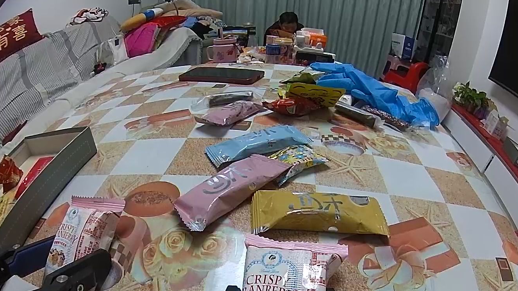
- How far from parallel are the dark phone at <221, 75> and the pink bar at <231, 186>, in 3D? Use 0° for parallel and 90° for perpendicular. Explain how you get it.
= Ends: right <263, 78>; left <178, 75>
Axis, left to right (right, down, forward): [0.93, 0.20, -0.29]
Other ends: right <283, 155>; left <181, 220>
Other axis, left to right: [0.70, -0.35, 0.63]
Result: 67 degrees
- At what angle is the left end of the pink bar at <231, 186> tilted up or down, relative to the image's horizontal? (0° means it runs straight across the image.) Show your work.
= Ends: left <181, 220>; right <283, 155>
Result: Down by 32 degrees
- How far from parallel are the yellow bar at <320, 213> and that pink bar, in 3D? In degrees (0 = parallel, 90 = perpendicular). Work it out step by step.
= Ends: left <250, 207>; right <390, 220>
Axis, right to left (right, down, forward): [-1.00, -0.08, 0.02]
Other ends: right <283, 155>; left <181, 220>
Other axis, left to right: [0.70, -0.35, 0.63]
Result: 49 degrees
